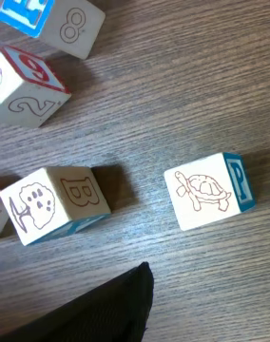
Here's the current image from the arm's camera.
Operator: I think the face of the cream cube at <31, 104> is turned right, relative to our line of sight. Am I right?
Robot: yes
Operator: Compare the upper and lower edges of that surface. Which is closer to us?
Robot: the upper edge
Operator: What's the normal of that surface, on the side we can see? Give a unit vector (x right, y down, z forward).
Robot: (0.50, 0.76, -0.42)
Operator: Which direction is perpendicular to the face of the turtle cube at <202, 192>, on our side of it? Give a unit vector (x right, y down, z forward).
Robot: (-0.56, 0.00, -0.83)
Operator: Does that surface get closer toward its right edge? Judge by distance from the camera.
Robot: yes
